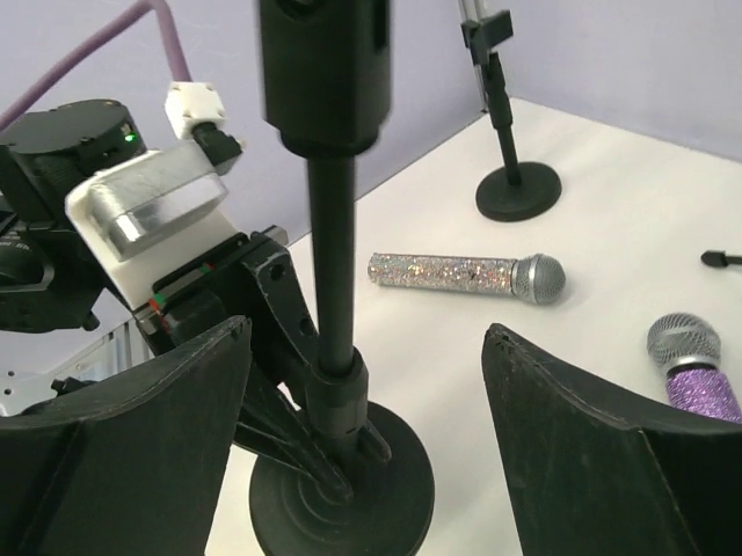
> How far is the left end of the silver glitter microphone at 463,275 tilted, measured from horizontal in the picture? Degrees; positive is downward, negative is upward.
-4
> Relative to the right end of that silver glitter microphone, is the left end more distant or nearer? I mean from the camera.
more distant
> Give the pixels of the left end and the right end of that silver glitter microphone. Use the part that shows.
368,269 and 565,282
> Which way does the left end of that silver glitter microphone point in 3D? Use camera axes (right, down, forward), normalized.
(-0.80, -0.07, 0.60)
